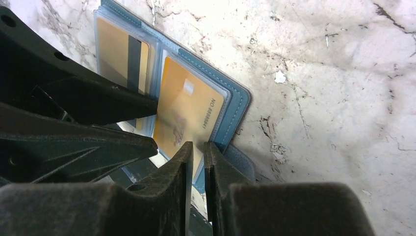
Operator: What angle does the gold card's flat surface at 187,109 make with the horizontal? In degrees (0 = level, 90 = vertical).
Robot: 2 degrees.
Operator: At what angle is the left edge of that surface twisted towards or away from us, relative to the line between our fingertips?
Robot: Away by 40 degrees.
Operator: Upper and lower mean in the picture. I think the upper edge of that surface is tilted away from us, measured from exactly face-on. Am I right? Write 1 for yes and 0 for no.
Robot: 0
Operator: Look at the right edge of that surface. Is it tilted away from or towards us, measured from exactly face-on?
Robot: Towards.
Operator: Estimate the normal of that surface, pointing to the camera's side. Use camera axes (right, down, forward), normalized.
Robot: (-0.63, 0.32, -0.70)
